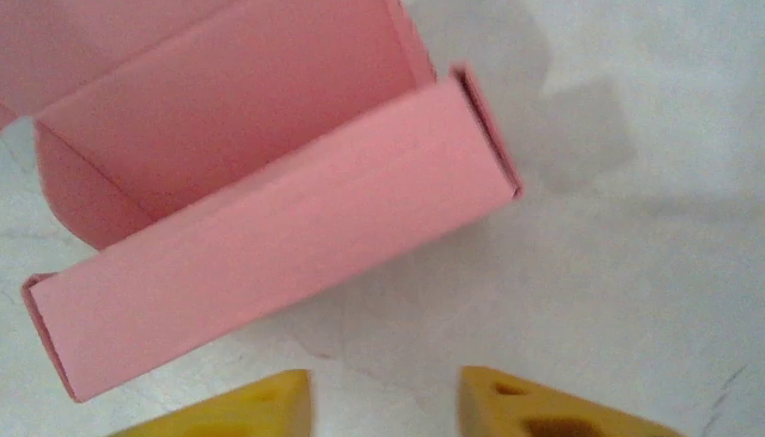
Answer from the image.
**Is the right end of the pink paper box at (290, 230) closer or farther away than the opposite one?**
closer

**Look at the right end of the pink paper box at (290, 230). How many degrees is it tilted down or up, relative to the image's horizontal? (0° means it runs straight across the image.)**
27° up

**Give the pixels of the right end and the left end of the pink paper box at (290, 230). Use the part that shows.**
(494, 125) and (48, 354)

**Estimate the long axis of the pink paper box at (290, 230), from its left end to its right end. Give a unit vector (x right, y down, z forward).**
x=0.89, y=-0.45, z=-0.11

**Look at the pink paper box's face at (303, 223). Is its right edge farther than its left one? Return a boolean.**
false

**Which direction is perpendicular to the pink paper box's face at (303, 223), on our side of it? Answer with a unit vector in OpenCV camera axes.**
x=-0.15, y=-0.07, z=-0.99

